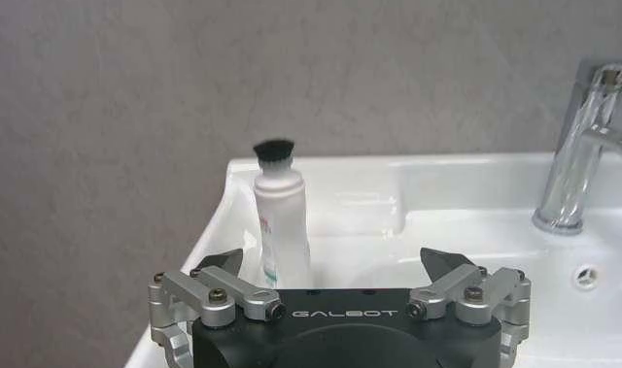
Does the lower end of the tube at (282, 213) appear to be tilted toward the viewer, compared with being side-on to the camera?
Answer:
No.
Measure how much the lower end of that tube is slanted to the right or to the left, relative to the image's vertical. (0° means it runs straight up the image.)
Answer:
7° right.
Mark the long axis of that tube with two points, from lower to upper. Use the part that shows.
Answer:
(291, 289) and (274, 139)
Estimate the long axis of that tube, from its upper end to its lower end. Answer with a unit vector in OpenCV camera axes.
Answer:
x=0.09, y=0.95, z=0.30
